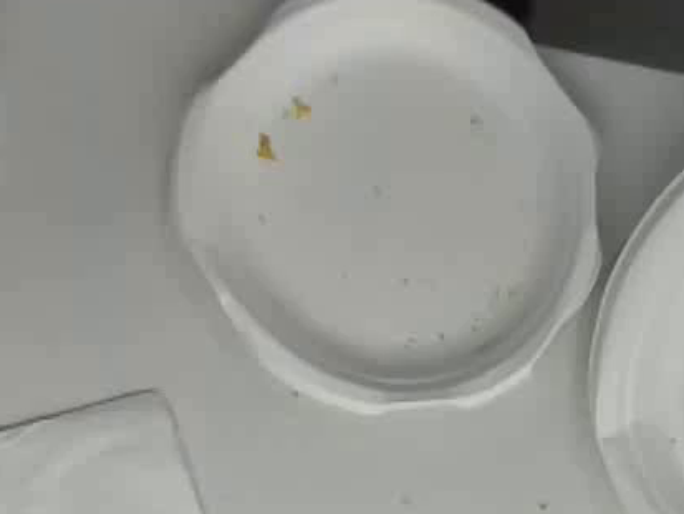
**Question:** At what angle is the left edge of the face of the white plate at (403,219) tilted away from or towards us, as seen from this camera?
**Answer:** away by 1 degree

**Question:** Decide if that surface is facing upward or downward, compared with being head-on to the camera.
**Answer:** up

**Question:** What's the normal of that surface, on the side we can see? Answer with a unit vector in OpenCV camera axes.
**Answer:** x=-0.06, y=-0.13, z=-0.99

